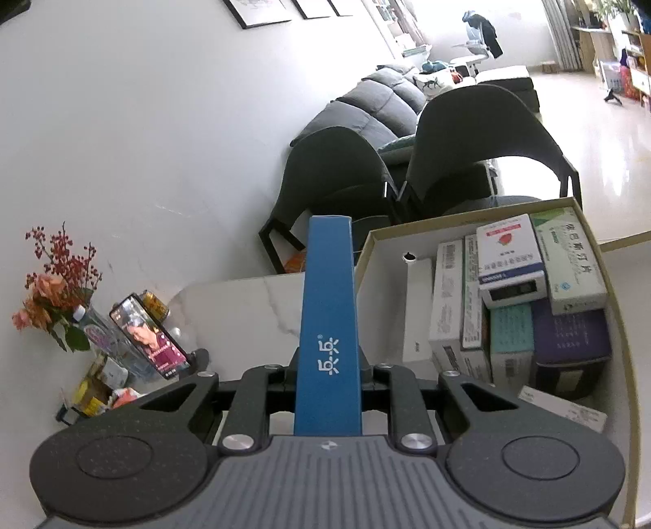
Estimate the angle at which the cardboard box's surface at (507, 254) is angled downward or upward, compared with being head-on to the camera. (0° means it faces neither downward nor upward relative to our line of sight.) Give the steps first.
Normal (right, down, forward): [-0.59, -0.66, -0.47]
Result: 44° up.
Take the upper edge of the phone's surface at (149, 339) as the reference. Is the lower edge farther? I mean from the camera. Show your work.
Normal (right, down, forward): [0.17, 0.32, -0.93]
Result: Yes.
